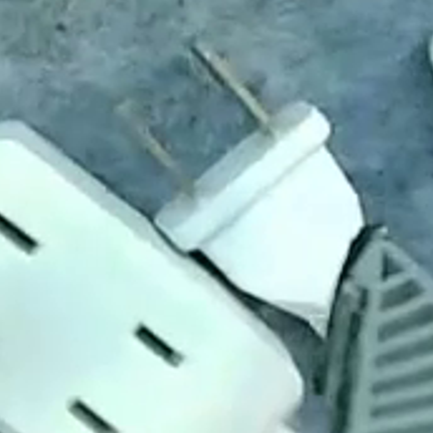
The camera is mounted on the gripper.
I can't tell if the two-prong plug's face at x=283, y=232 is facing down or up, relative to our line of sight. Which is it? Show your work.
Normal (right, down, forward): [0.27, 0.19, -0.94]
Result: down
